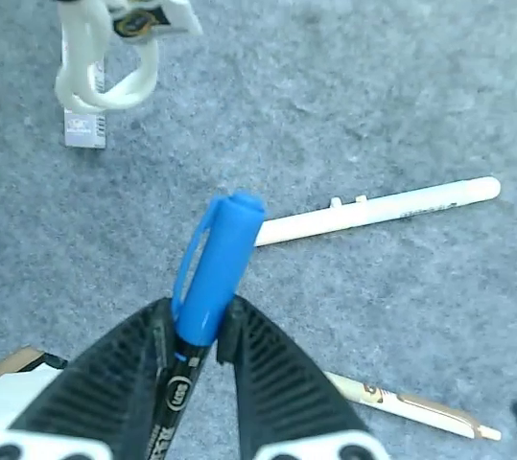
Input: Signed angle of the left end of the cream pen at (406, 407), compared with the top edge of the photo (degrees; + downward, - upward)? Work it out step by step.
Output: Ends: left (323, 380); right (501, 435)
Result: -17
